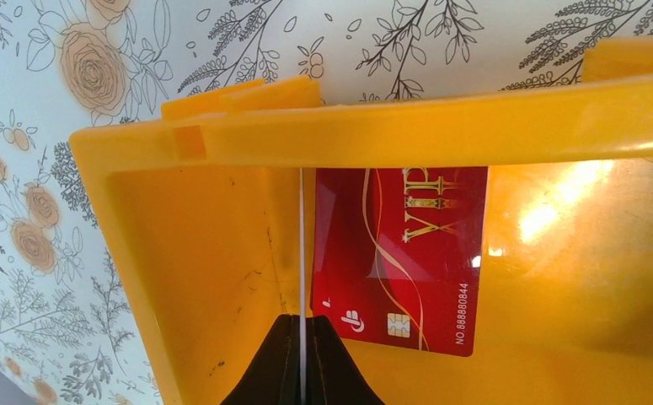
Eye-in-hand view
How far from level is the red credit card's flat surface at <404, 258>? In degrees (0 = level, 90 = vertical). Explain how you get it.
Normal (right, down, forward): [-0.30, 0.36, -0.88]
Up: [-0.29, 0.38, -0.88]
Result: 1 deg
